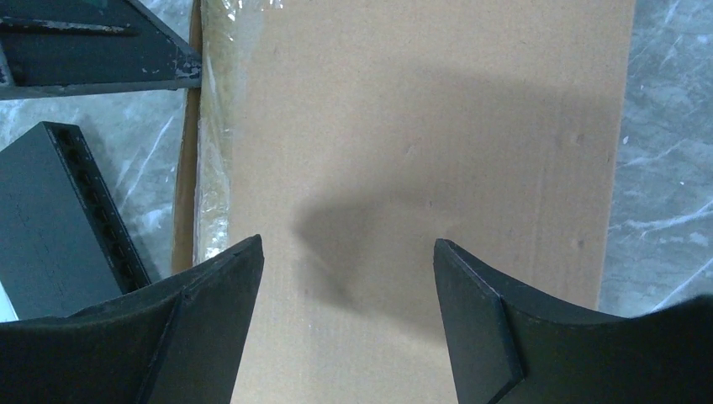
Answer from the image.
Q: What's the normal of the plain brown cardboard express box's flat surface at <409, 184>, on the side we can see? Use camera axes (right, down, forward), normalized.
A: (-0.25, 0.08, -0.96)
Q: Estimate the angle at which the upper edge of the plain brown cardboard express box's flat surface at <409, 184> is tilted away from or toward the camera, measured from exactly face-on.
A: Toward by 2°.
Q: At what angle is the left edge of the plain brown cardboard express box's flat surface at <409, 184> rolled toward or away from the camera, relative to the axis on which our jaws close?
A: Away by 13°.
